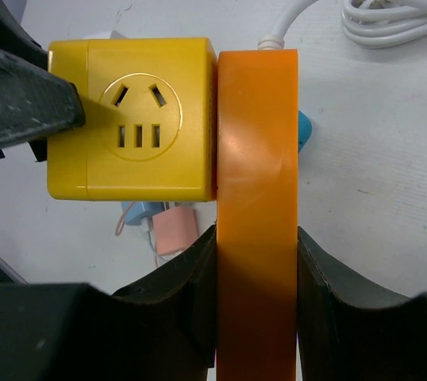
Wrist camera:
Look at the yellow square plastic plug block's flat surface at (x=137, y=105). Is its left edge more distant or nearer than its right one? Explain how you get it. Normal (right, down, forward): x=-0.16, y=0.01, z=-0.99
Result: More distant.
